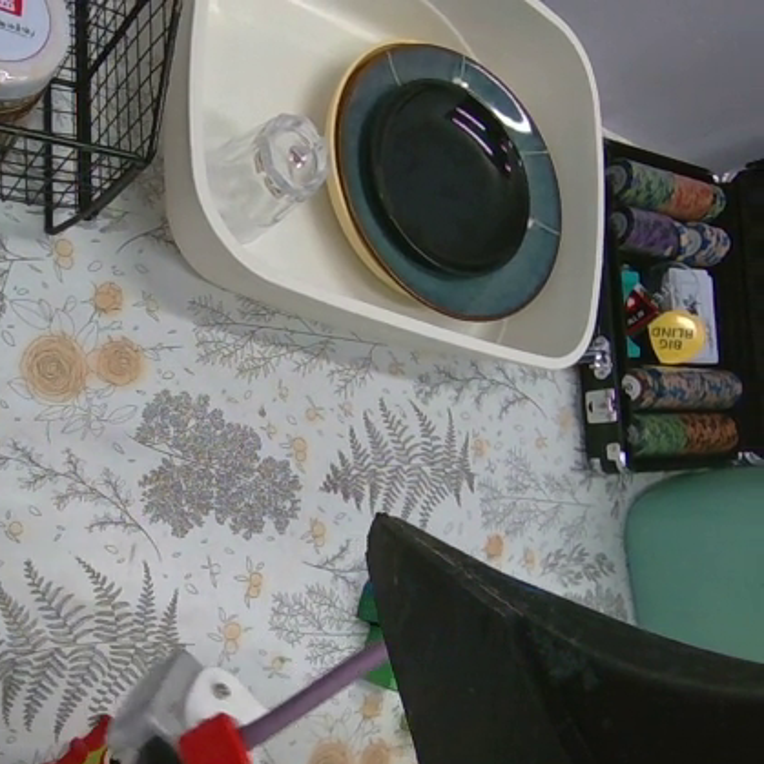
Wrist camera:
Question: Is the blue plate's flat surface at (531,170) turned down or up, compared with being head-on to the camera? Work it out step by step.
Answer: Normal (right, down, forward): x=0.61, y=-0.16, z=-0.77
Result: up

